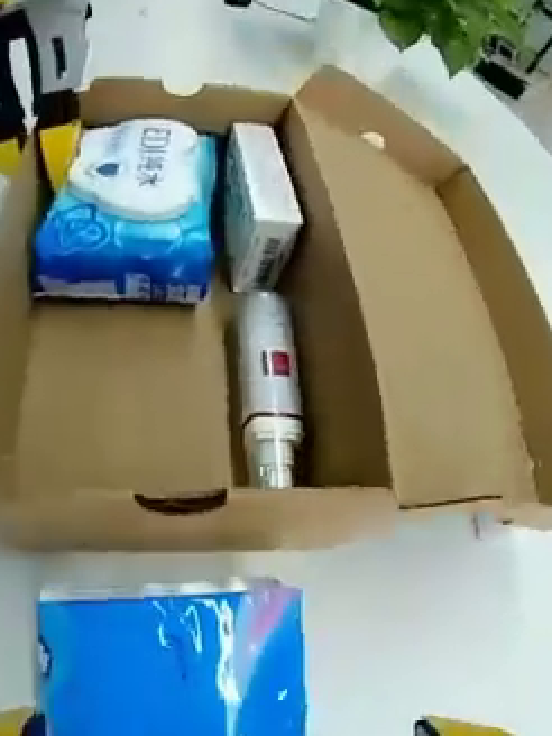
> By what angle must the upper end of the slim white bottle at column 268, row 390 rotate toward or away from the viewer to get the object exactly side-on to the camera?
Turn it 27 degrees toward the viewer.
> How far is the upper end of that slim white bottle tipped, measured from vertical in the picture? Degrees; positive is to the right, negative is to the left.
-3
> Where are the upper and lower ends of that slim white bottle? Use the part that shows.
column 262, row 292 and column 273, row 488
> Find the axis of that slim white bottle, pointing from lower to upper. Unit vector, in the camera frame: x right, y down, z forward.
x=-0.05, y=-0.88, z=0.48
